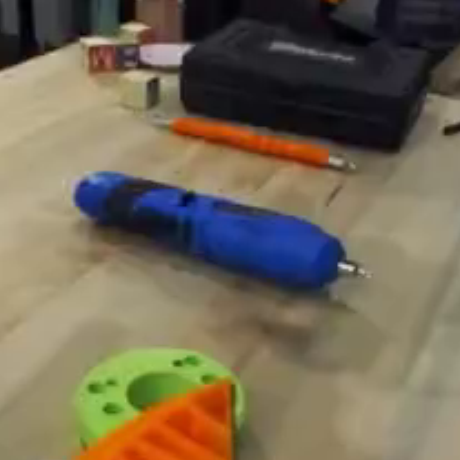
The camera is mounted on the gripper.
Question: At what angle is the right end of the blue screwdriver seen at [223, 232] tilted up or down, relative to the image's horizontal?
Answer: Down by 17°

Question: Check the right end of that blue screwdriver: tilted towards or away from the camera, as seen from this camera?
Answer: Towards

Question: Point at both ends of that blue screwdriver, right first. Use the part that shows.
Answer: [367, 277] and [77, 186]

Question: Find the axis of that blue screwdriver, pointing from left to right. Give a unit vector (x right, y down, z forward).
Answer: [0.86, 0.26, -0.43]

